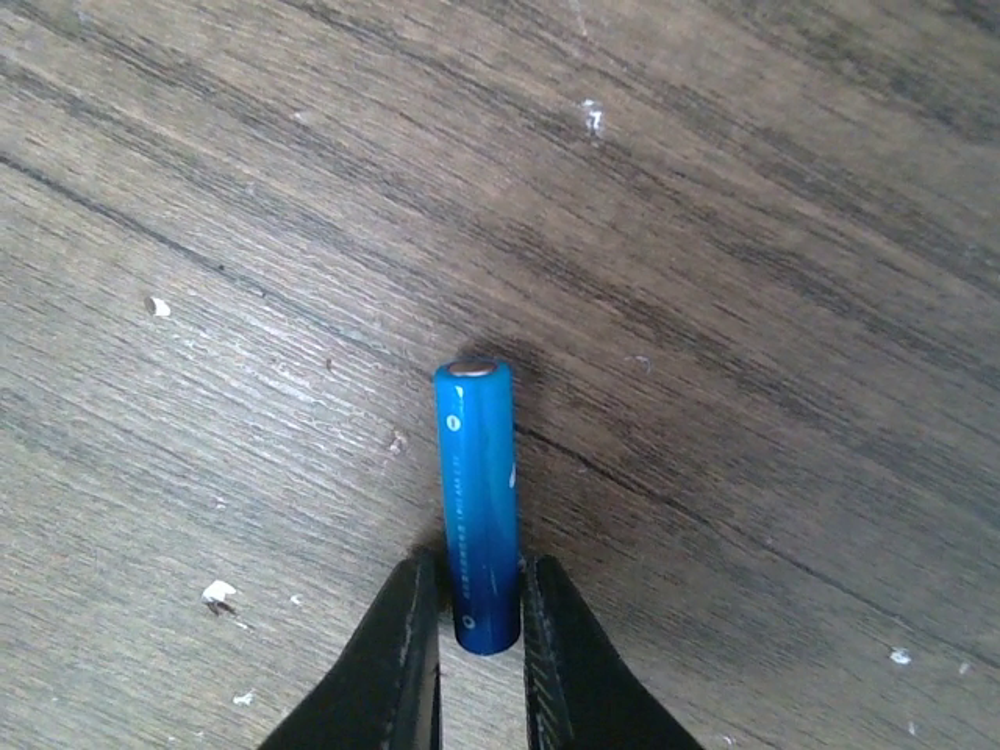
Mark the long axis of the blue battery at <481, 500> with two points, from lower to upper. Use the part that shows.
<490, 654> and <472, 359>
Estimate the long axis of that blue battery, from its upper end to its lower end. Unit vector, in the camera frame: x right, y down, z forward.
x=0.04, y=0.95, z=0.31
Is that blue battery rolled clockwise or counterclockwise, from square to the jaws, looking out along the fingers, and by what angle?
Counterclockwise by 2 degrees
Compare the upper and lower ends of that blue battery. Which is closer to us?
Upper
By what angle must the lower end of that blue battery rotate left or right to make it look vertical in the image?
Turn it left by 4 degrees
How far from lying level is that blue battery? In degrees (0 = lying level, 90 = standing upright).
1 degree
